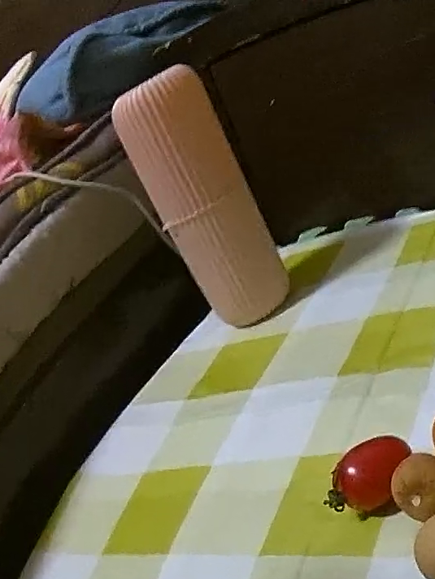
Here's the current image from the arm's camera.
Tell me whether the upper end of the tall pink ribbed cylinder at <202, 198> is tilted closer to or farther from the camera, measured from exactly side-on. Closer to the camera.
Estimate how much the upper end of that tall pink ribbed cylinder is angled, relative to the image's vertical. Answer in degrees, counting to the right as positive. -25
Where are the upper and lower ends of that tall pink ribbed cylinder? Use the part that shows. <150, 78> and <261, 319>
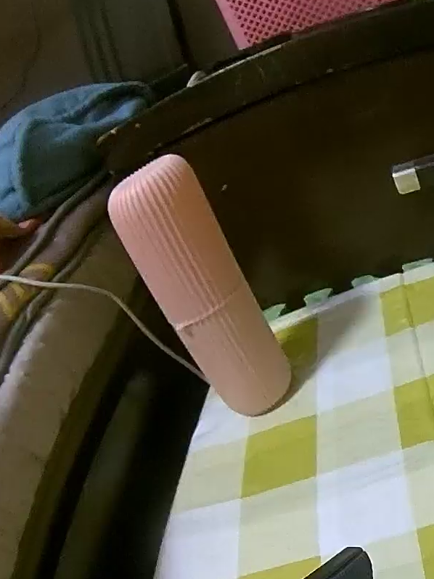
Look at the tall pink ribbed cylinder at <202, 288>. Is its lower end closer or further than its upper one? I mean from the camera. Further.
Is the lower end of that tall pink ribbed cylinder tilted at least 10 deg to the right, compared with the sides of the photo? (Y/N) Y
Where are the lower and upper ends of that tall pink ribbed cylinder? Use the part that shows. <270, 408> and <144, 166>
